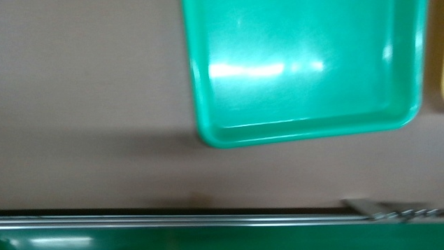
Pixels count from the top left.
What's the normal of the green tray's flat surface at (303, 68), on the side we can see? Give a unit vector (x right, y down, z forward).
x=0.04, y=0.06, z=-1.00
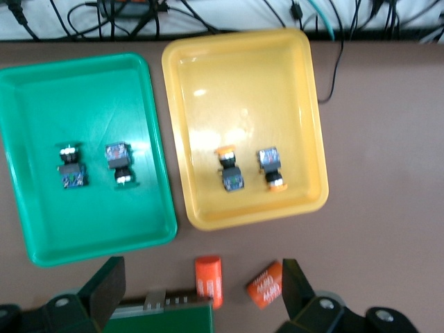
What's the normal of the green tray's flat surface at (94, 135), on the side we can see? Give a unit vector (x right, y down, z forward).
x=0.10, y=0.03, z=-0.99
